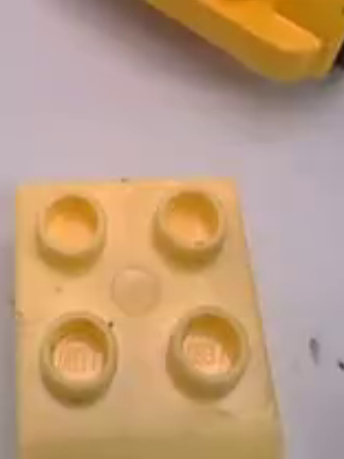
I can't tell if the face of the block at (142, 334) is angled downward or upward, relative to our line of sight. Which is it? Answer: upward
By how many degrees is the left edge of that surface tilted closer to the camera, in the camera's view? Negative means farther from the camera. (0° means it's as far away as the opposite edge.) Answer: 6
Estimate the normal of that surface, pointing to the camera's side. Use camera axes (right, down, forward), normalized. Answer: x=0.13, y=-0.34, z=-0.93
